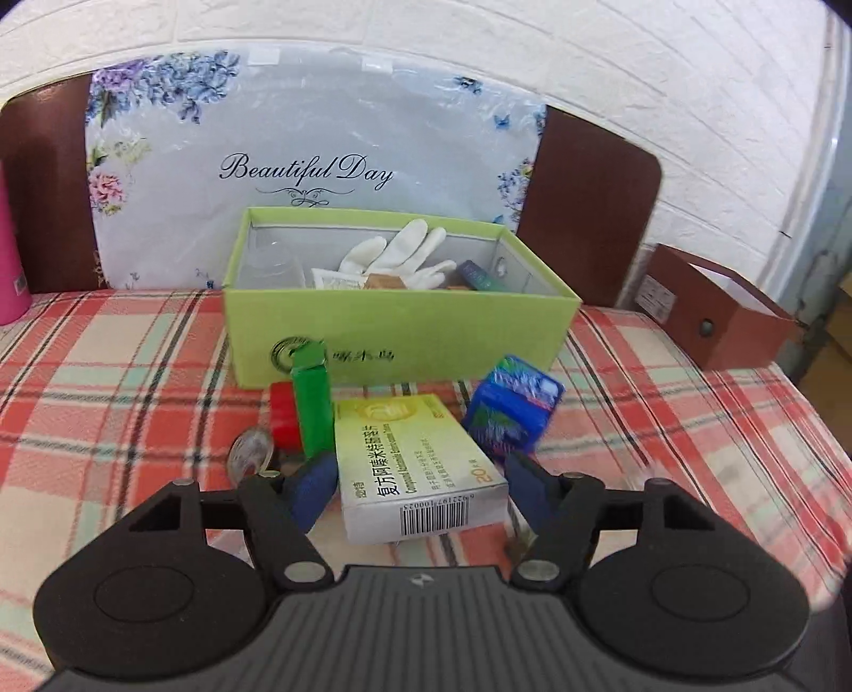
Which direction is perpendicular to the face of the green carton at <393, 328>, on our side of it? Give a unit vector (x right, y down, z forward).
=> [0.27, 0.65, -0.71]
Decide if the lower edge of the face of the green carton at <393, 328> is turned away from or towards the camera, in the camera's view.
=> Away
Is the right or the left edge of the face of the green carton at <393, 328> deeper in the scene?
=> Right
